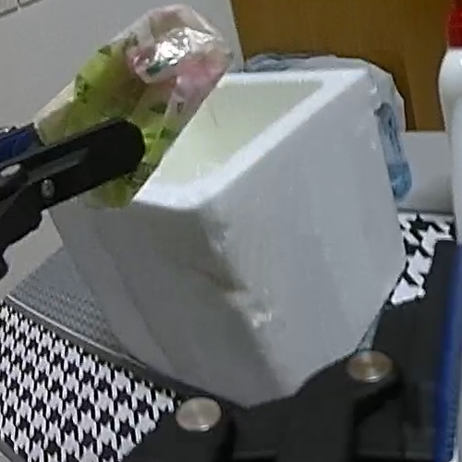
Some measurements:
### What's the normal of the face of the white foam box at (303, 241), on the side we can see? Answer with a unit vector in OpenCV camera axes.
[0.72, 0.11, -0.68]

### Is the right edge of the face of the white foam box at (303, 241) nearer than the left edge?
no

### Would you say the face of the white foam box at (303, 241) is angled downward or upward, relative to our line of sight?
down

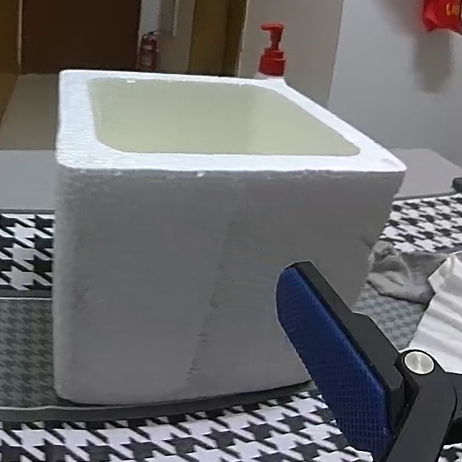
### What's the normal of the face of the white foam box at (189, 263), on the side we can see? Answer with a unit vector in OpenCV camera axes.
[0.32, 0.54, -0.77]

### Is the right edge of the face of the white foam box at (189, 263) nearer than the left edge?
no

